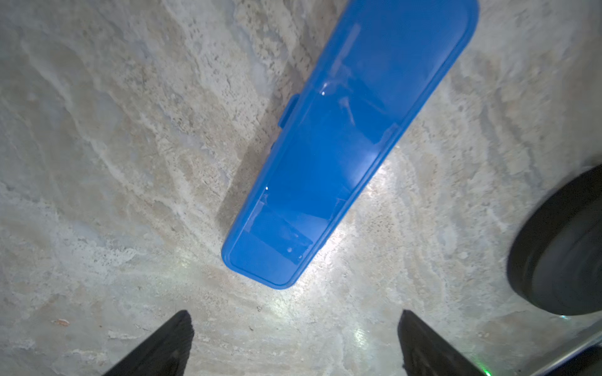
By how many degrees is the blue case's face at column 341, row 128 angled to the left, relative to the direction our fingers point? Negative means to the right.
-3
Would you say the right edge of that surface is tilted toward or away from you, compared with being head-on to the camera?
away
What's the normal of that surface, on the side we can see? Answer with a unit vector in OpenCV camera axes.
[0.08, 0.35, -0.94]
